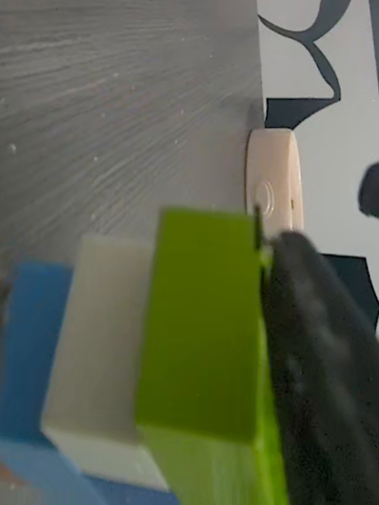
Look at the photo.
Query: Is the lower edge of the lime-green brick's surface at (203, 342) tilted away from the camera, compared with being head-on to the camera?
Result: No
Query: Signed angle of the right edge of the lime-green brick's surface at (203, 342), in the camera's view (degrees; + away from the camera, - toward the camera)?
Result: -5
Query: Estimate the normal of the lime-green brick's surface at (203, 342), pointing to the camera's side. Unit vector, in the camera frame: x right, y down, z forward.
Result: [-0.10, -0.32, -0.94]
